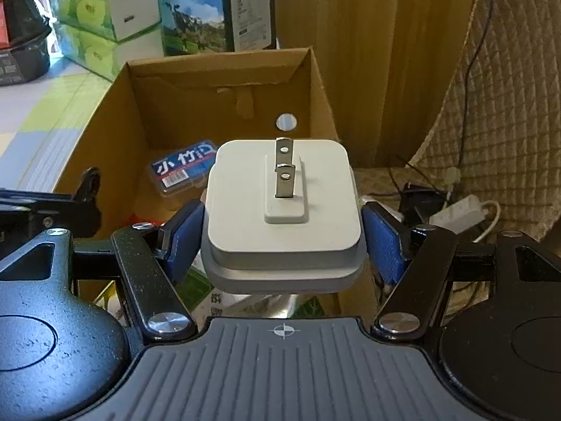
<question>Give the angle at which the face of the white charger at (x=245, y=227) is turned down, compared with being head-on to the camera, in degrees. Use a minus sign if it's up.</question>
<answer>-32</answer>
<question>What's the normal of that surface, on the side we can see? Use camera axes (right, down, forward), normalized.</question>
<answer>(0.03, -0.57, -0.82)</answer>
